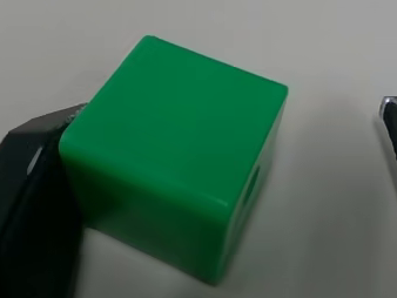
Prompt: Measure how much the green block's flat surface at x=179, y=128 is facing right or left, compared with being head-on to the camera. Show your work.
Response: Normal (right, down, forward): x=0.13, y=-0.53, z=-0.84
Result: right by 7°

